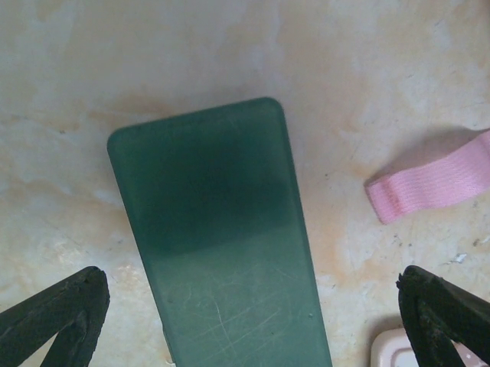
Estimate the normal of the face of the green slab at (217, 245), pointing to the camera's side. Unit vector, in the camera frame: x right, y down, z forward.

x=0.25, y=0.13, z=-0.96

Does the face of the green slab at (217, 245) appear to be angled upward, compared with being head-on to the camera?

no

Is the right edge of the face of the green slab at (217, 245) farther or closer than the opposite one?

farther

